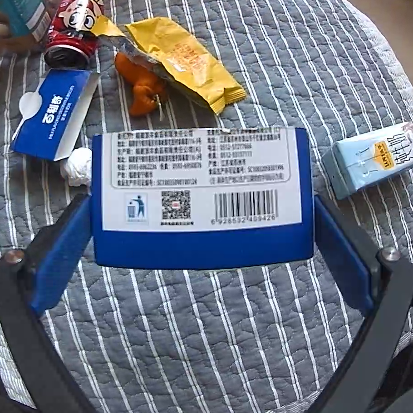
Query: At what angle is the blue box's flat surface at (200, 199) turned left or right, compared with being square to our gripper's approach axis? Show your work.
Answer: Normal (right, down, forward): (0.01, 0.06, -1.00)
Fingers: (-0.03, -0.54, 0.84)
Result: 2° left
